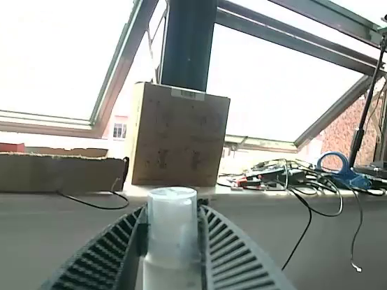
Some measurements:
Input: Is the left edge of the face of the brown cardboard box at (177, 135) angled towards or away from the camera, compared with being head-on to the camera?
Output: towards
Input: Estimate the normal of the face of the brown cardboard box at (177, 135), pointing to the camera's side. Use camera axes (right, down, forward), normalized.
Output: (0.50, 0.09, -0.86)
